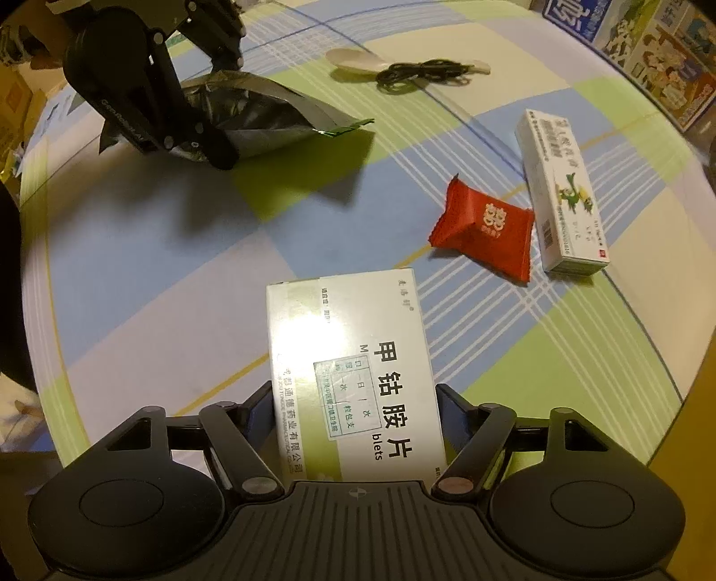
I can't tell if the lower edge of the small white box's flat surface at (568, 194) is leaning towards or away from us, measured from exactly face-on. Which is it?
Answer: Towards
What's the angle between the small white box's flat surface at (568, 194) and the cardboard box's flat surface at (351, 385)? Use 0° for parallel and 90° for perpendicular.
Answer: 6 degrees
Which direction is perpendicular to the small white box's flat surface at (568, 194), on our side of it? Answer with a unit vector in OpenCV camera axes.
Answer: (-0.07, -0.30, -0.95)
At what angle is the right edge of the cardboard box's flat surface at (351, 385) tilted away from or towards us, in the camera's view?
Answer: Towards by 1 degree
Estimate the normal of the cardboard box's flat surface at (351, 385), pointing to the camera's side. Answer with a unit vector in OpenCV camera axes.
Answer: (-0.01, -0.38, -0.93)
